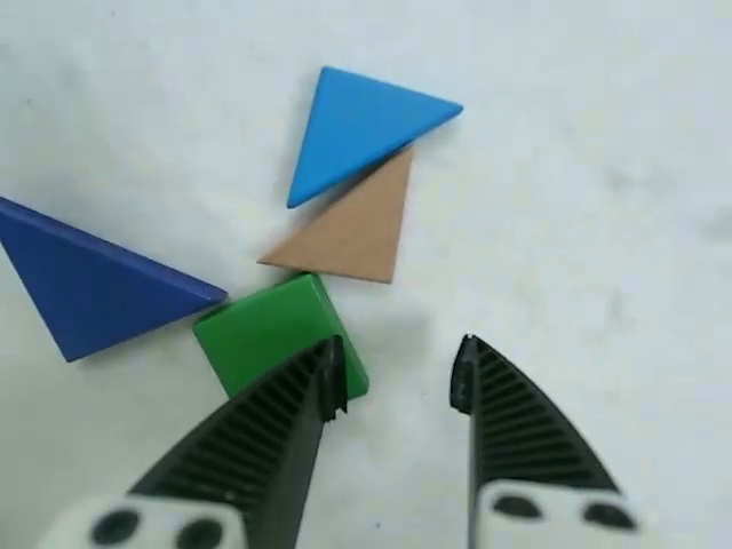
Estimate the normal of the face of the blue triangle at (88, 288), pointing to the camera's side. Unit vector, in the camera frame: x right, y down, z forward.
(-0.02, 0.25, -0.97)
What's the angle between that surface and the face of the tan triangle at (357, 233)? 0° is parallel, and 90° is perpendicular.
7°
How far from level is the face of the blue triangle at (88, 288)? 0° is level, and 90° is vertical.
7°
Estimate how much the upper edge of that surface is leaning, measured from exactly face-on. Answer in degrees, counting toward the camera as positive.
18
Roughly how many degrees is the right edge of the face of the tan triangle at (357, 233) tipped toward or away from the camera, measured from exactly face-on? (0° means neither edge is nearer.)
9° toward
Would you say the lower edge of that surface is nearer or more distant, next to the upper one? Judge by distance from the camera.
more distant
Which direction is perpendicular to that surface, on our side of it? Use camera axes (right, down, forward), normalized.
(-0.14, 0.25, -0.96)
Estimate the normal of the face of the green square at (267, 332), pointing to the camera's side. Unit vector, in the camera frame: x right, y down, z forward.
(-0.05, 0.21, -0.98)
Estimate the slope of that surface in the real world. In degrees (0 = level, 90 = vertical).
4°
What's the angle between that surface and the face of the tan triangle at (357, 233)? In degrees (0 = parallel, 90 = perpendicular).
6°
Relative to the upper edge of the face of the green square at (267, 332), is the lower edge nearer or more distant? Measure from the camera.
more distant
